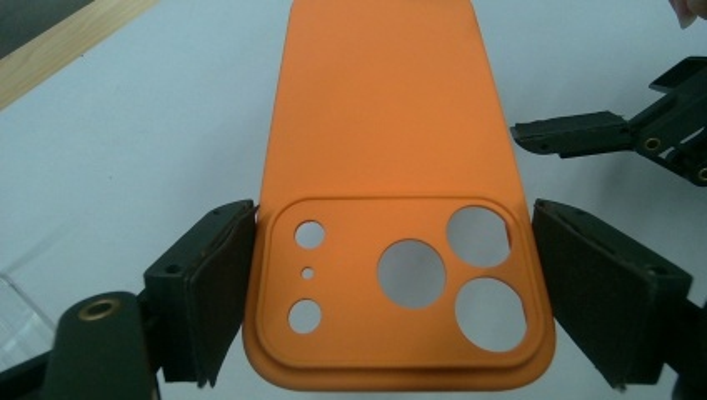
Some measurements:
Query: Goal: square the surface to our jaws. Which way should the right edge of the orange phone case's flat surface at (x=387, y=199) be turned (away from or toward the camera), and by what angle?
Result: 0°
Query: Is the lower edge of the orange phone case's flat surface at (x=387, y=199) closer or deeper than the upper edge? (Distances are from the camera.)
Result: closer
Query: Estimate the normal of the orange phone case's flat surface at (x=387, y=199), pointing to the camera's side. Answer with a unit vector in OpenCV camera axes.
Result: x=0.00, y=-0.49, z=-0.87
